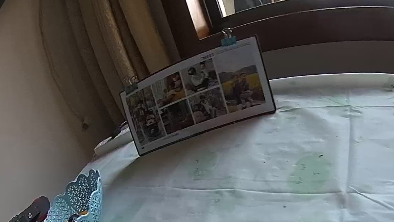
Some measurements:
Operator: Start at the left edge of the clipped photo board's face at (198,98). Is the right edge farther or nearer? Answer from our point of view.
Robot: Nearer
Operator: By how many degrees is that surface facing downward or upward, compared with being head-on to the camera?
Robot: Down by 2°
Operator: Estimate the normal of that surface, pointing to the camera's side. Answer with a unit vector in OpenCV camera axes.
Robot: x=-0.32, y=0.09, z=-0.94
